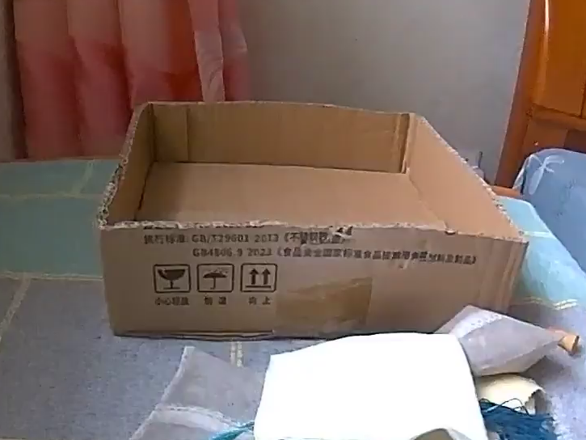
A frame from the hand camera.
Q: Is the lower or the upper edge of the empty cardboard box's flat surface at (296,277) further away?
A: The lower edge
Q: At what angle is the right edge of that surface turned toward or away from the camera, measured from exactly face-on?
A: 9 degrees away from the camera
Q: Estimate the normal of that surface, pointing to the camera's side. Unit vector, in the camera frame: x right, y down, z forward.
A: x=0.13, y=0.47, z=-0.87
